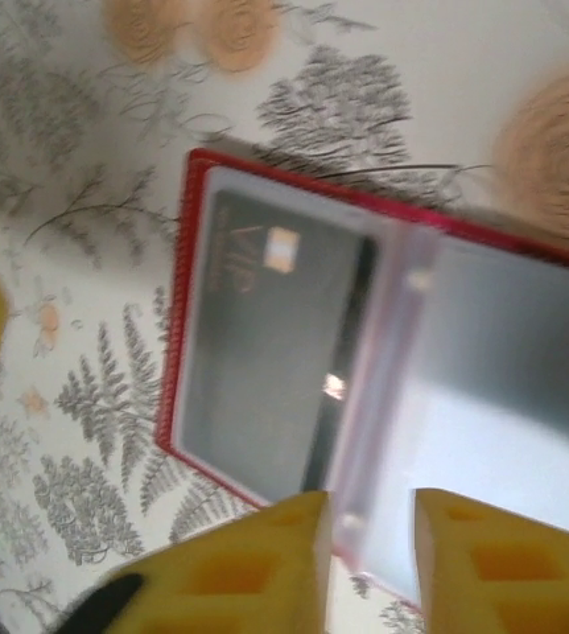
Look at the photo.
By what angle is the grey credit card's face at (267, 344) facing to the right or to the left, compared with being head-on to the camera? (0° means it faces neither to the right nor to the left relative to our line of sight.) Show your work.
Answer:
Normal (right, down, forward): x=-0.59, y=0.18, z=-0.79
Result: to the left by 39 degrees
